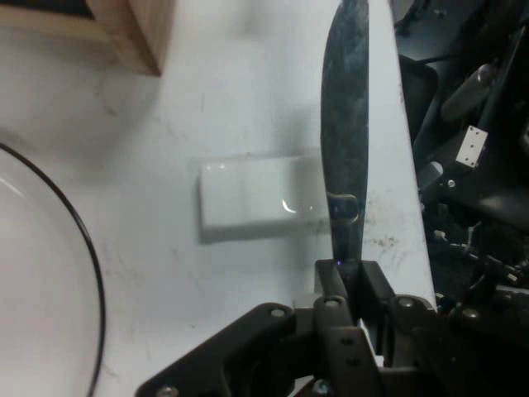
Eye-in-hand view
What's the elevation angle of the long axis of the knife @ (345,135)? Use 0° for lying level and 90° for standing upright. 16°
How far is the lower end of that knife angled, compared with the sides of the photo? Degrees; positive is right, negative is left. 1
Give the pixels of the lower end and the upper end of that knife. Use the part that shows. (347,261) and (344,0)
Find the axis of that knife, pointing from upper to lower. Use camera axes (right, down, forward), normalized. (0.04, 0.99, 0.12)
